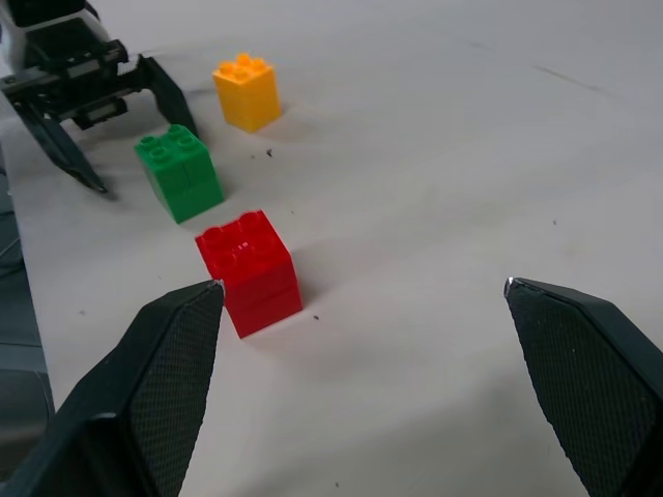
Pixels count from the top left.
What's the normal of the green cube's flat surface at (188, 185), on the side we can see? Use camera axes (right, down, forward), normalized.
(0.58, 0.50, -0.65)

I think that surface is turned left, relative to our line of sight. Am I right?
no

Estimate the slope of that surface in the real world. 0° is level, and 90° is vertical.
86 deg

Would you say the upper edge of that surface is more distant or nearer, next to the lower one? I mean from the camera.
nearer

